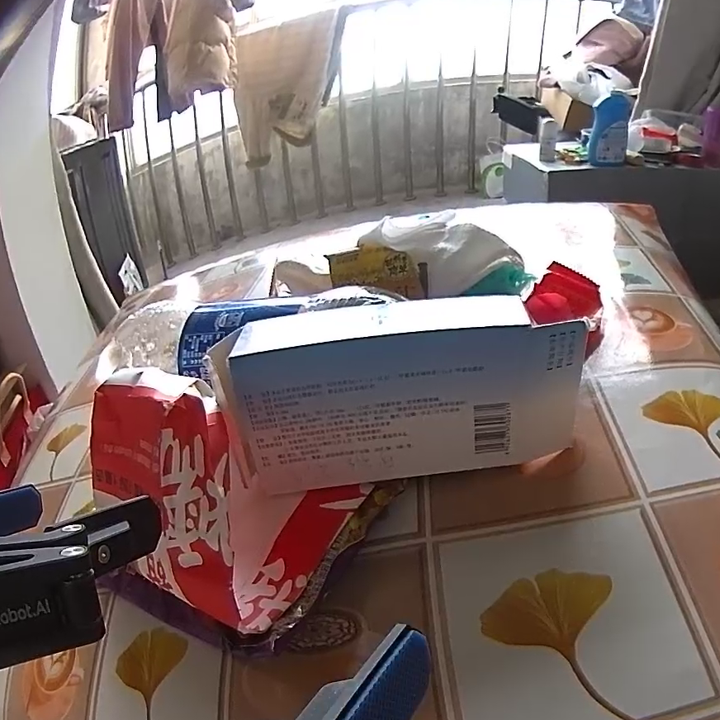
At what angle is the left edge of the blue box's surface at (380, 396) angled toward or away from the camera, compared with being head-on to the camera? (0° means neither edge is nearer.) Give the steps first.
Normal (right, down, forward): [-0.08, 0.39, -0.92]
Result: 2° away
